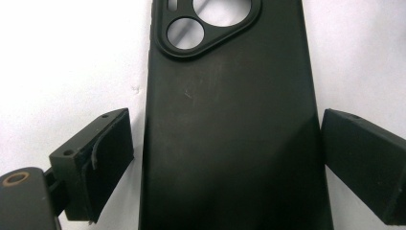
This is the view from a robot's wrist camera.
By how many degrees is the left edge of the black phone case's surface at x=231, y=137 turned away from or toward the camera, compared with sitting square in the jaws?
2 degrees away
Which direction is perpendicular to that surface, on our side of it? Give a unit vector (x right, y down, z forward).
x=-0.03, y=-0.19, z=-0.98
